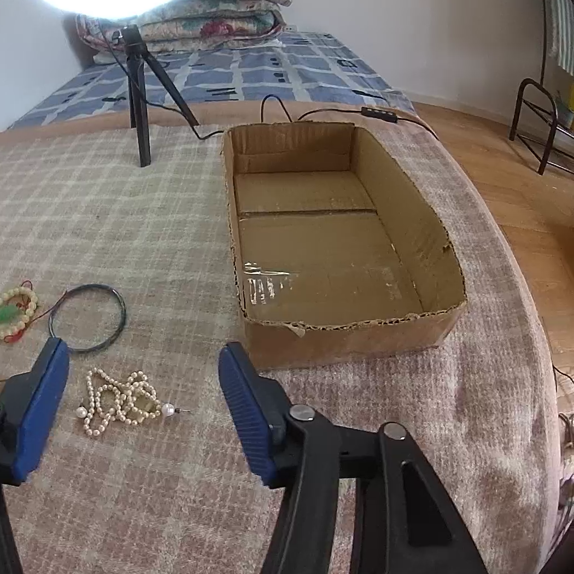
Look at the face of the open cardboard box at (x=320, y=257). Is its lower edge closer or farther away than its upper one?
Closer.
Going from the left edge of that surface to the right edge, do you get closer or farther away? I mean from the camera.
Farther away.
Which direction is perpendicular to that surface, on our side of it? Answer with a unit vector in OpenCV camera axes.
[0.10, -0.64, -0.76]
